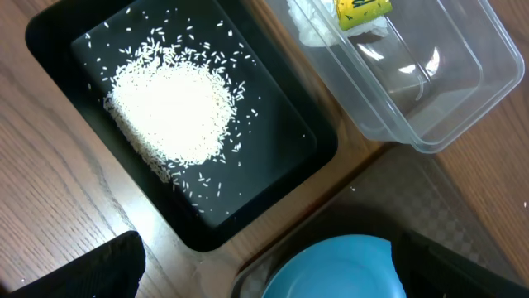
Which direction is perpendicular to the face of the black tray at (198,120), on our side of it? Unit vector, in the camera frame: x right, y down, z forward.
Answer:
[0.14, -0.02, -0.99]
